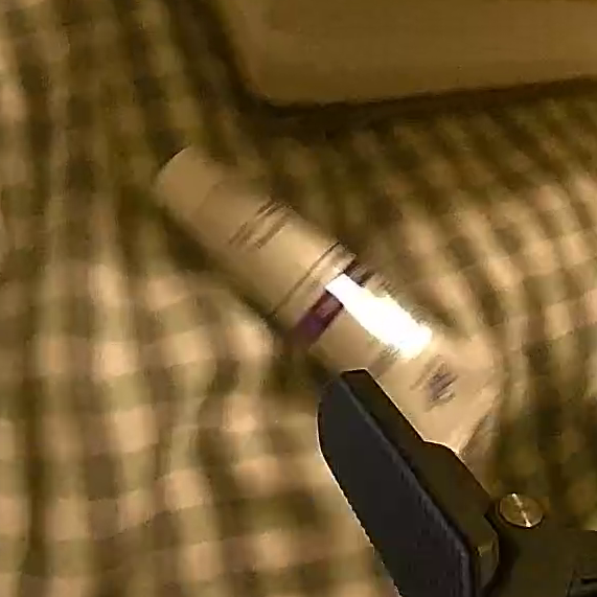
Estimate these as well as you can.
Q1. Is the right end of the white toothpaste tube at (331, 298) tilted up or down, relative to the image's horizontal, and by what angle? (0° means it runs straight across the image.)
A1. 38° down

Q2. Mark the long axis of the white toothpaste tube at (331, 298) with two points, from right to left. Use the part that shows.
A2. (492, 428) and (162, 170)

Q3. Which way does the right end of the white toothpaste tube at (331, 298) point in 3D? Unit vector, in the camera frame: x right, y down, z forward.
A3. x=0.79, y=0.61, z=-0.03

